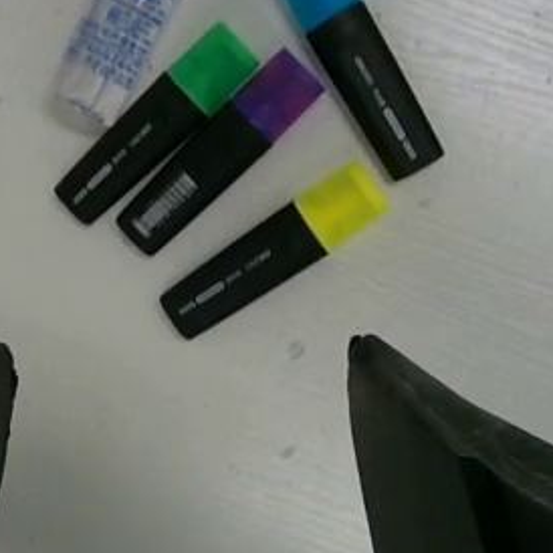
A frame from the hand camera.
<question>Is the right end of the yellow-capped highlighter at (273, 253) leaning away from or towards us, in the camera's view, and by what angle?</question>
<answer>8 deg towards.</answer>
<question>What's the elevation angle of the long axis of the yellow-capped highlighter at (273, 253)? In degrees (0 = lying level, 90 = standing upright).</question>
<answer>2 deg.</answer>
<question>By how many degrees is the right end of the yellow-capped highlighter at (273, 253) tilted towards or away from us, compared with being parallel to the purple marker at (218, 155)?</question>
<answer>0 deg.</answer>
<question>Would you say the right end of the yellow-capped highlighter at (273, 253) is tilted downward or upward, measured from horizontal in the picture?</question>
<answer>Up.</answer>
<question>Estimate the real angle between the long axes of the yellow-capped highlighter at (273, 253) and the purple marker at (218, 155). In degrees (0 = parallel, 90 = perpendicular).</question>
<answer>9 deg.</answer>
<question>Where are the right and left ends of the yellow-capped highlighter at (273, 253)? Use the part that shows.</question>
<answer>(376, 182) and (171, 321)</answer>
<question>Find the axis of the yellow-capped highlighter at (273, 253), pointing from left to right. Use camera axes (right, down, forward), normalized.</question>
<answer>x=0.82, y=-0.55, z=-0.15</answer>
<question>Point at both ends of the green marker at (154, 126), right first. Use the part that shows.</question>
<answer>(241, 42) and (69, 208)</answer>
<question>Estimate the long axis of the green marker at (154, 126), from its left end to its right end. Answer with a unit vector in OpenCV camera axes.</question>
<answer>x=0.74, y=-0.66, z=-0.13</answer>
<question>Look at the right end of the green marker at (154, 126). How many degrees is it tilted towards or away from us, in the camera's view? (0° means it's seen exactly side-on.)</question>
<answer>7 deg towards.</answer>
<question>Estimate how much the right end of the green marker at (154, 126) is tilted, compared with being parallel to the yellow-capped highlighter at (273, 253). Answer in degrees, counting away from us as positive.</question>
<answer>3</answer>
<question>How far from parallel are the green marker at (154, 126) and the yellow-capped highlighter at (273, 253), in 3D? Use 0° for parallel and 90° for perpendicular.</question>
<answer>8 deg.</answer>
